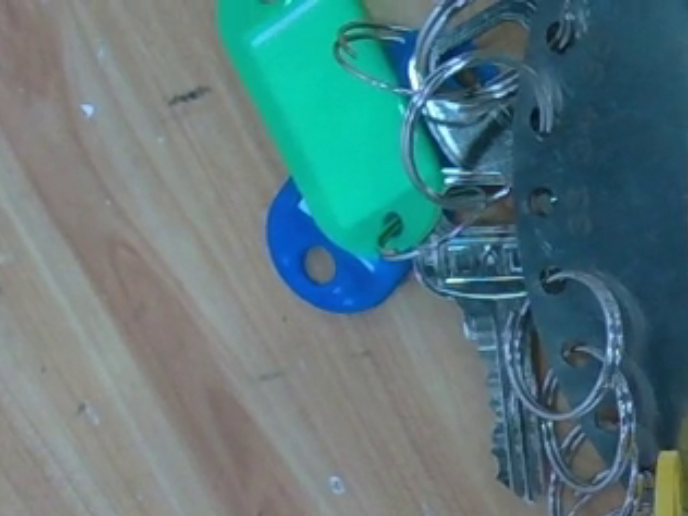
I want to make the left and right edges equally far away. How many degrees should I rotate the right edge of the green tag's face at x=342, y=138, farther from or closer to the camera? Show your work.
Normal (right, down, forward): (-0.36, 0.01, -0.93)
Result: Turn it farther from the camera by 21°.

